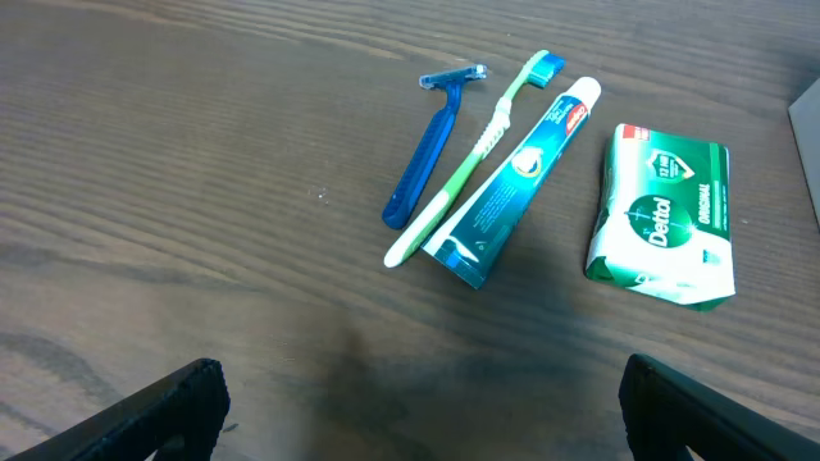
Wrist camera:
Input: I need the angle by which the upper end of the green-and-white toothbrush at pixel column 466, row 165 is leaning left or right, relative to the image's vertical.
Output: right by 35 degrees
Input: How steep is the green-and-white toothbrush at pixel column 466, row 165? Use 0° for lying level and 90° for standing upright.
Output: 2 degrees
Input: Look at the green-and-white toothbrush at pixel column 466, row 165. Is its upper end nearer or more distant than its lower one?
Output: more distant
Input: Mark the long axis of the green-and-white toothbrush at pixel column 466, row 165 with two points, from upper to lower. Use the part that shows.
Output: column 547, row 47 and column 393, row 271
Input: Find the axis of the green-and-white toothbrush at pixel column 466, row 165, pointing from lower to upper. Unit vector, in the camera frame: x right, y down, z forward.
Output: (0.52, -0.73, 0.45)
